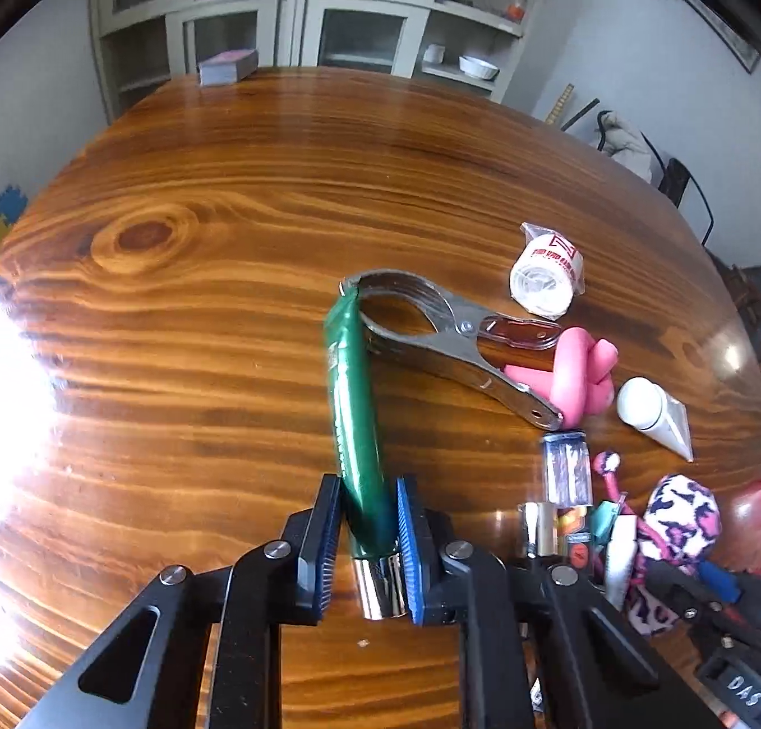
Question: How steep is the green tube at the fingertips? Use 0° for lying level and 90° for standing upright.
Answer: 4°

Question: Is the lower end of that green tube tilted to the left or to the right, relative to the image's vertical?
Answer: to the right

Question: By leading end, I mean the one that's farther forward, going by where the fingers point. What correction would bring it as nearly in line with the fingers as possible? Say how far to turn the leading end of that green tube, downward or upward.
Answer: turn it downward by 58°

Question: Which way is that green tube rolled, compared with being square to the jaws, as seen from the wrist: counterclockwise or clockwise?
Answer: counterclockwise

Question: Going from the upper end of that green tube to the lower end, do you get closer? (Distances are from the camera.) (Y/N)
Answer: Y

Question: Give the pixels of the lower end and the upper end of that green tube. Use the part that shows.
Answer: 379,558 and 334,291

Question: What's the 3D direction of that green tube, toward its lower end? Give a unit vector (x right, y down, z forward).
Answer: (0.18, 0.91, -0.36)

